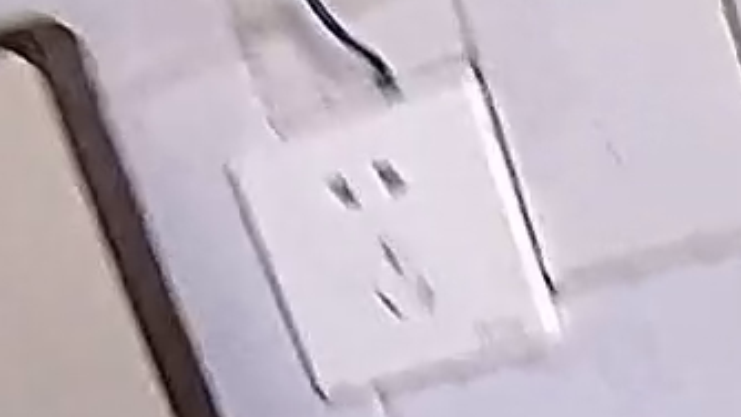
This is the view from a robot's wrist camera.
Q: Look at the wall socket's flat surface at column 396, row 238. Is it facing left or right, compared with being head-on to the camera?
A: Left.
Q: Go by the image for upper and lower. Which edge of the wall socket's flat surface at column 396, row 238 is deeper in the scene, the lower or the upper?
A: The lower edge.
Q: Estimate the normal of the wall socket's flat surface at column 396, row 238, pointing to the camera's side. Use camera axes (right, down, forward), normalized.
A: [-0.50, 0.29, -0.82]
